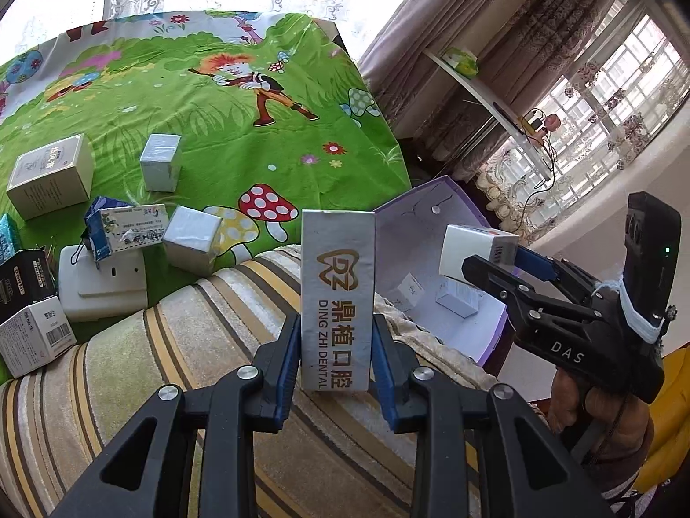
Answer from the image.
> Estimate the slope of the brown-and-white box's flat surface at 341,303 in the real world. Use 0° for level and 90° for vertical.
39 degrees
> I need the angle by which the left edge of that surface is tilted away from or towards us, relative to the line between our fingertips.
1 degree towards us
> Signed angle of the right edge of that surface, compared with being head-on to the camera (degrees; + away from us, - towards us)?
4
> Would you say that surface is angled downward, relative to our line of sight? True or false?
True
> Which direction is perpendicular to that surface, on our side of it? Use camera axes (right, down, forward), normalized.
x=0.07, y=0.08, z=-0.99
